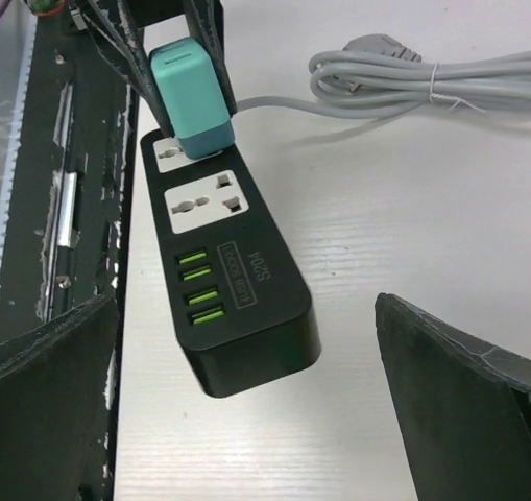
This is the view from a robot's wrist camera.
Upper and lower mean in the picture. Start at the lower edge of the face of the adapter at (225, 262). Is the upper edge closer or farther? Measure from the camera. farther
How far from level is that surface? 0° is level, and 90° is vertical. 26°
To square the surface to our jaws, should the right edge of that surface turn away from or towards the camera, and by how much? turn it away from the camera by 12°
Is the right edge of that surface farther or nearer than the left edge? nearer
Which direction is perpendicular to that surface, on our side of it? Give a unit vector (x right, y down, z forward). (-0.18, -0.68, -0.71)
